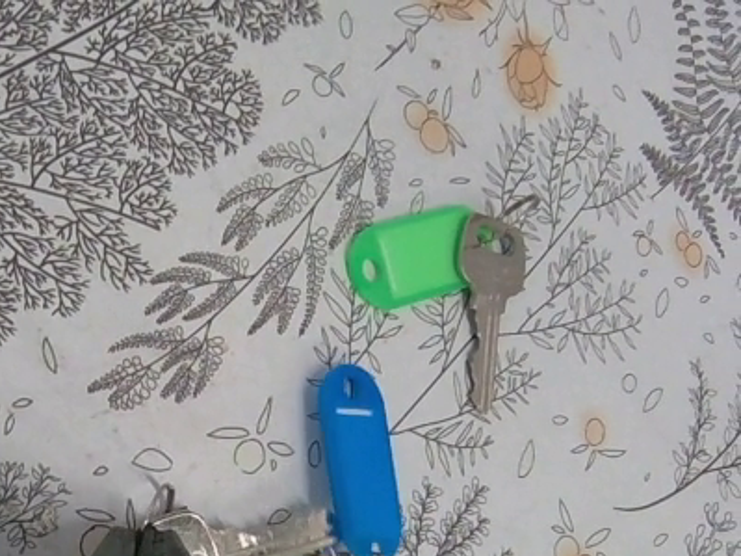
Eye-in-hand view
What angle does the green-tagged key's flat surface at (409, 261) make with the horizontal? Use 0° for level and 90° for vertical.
3°

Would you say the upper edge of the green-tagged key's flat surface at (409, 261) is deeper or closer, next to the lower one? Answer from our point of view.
Deeper

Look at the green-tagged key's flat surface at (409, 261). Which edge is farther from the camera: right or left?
Right

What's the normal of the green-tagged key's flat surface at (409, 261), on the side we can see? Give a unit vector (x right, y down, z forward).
[0.60, -0.23, -0.77]

